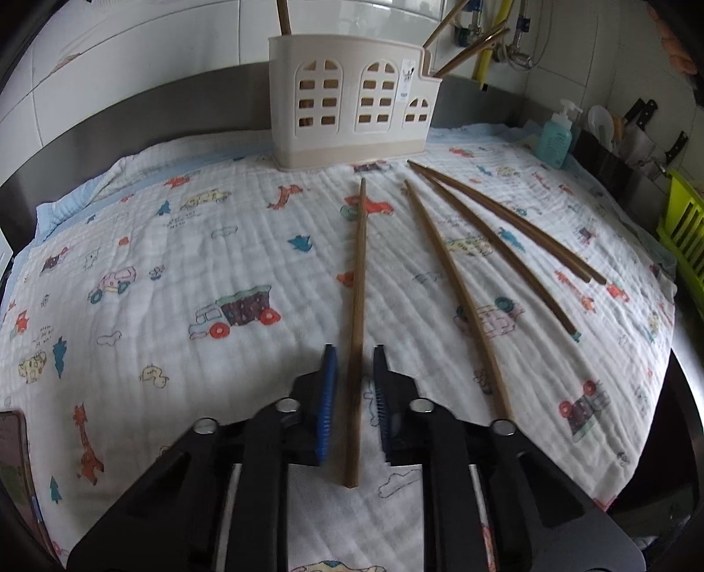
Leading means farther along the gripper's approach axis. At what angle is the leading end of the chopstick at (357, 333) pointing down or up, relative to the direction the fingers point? 35° up
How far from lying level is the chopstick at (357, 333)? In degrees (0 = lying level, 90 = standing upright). 1°
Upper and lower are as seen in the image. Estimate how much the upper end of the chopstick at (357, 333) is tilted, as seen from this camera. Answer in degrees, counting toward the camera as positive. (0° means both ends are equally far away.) -43
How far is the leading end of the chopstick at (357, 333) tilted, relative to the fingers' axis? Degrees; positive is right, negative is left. 3
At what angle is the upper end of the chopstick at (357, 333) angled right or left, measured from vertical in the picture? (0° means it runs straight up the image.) 3° right
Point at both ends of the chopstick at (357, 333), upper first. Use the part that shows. (363, 177) and (349, 487)
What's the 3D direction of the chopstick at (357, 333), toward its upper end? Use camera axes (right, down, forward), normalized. [0.05, -0.77, 0.63]
